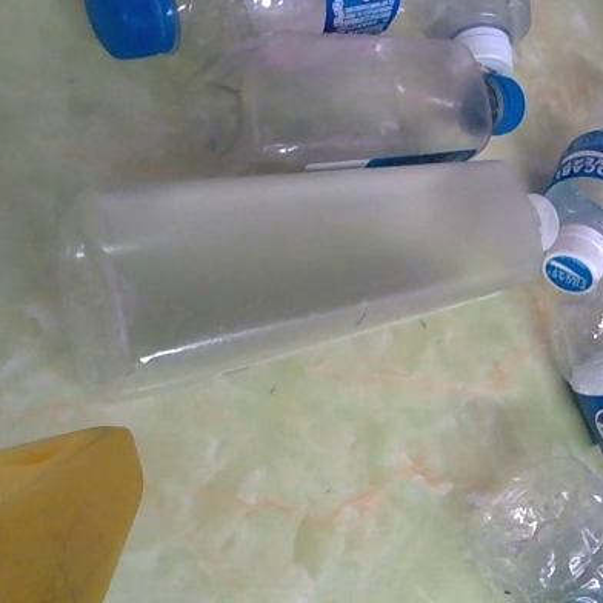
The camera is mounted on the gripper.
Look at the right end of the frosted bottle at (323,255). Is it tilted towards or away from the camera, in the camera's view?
away
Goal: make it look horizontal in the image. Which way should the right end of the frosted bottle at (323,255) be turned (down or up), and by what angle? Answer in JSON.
{"turn": "down", "degrees": 11}
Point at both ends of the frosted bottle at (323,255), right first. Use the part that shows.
(552,211) and (63,306)
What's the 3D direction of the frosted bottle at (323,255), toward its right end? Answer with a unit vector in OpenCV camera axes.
x=0.85, y=-0.20, z=0.49
